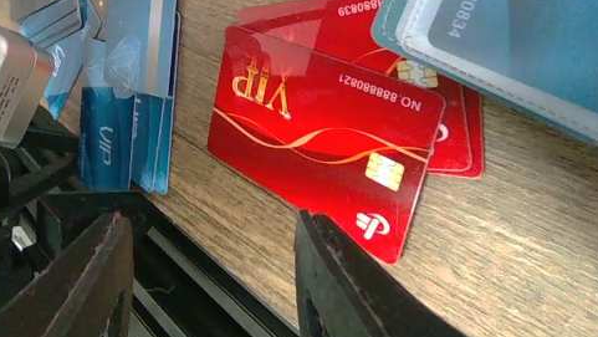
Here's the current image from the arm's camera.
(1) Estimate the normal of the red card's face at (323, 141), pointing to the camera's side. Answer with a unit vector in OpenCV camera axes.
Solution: [-0.60, 0.19, -0.77]
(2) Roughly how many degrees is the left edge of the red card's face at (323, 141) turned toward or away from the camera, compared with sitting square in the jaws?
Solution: 47 degrees away from the camera.
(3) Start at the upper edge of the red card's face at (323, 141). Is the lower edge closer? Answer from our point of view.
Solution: No.
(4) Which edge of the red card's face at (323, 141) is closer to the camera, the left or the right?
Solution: The right edge.
